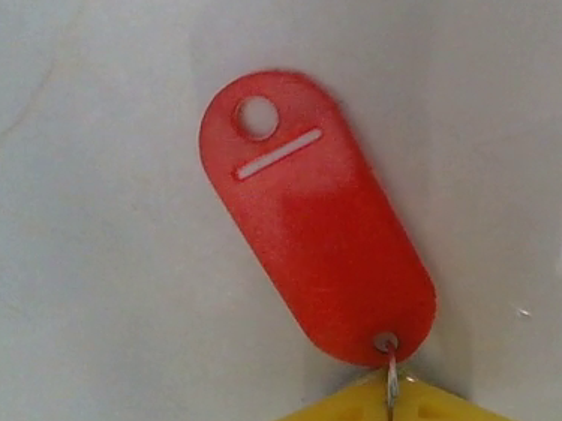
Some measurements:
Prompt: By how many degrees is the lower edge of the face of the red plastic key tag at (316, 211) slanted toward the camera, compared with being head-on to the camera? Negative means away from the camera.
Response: -15

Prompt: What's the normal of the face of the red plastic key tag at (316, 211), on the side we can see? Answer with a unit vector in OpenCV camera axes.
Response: x=-0.18, y=0.26, z=-0.95

